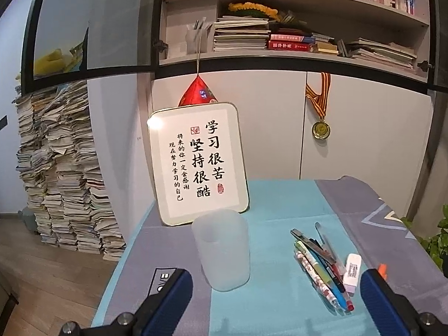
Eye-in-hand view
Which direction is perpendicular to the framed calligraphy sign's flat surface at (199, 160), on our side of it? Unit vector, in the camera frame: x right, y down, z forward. (0.14, -0.08, -0.99)
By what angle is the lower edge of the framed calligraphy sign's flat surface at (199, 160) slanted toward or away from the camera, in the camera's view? 7 deg toward the camera
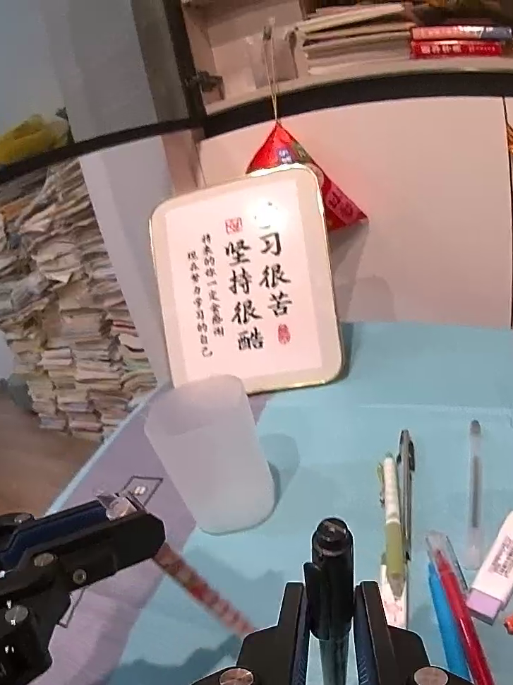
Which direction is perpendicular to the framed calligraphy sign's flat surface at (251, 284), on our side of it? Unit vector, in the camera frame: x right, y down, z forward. (-0.26, 0.02, -0.96)
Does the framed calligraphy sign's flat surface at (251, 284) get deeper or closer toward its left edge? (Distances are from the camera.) deeper
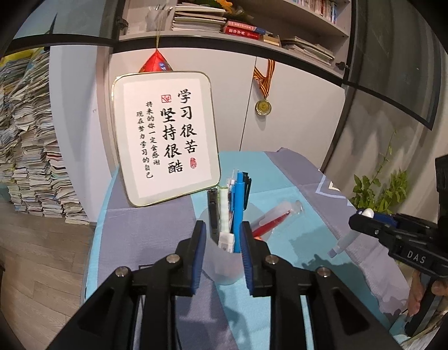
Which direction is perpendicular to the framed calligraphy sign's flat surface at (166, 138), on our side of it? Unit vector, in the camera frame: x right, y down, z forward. (0.52, 0.14, -0.84)
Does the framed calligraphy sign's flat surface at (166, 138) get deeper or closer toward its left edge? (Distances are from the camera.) closer
